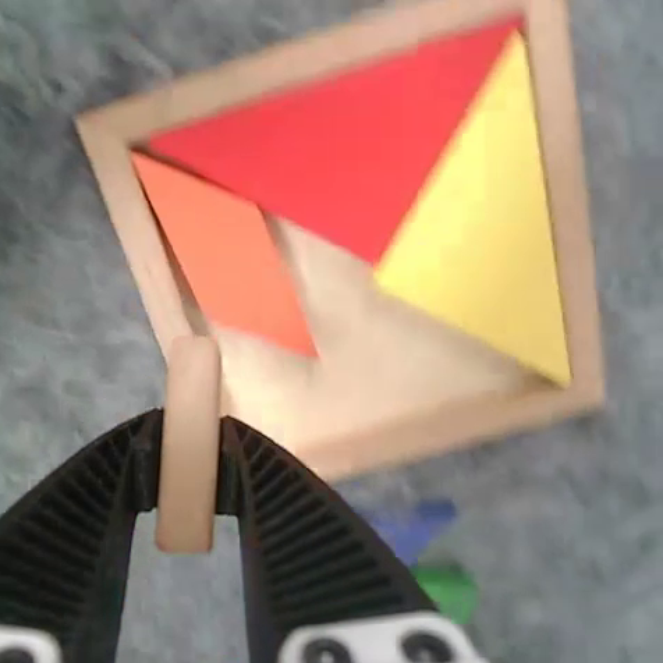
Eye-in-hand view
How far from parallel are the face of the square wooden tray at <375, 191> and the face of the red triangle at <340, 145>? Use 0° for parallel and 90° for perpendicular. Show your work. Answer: Normal (right, down, forward): x=0.19, y=0.35, z=-0.92
Other normal: x=0.19, y=0.33, z=-0.92
Result: 1 degree.
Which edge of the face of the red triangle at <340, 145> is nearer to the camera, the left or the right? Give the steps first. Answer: Normal (right, down, forward): x=0.19, y=0.33, z=-0.92
Result: Left.
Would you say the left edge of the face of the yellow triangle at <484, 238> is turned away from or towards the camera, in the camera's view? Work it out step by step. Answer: Normal (right, down, forward): x=0.20, y=0.36, z=-0.91
Result: Towards.
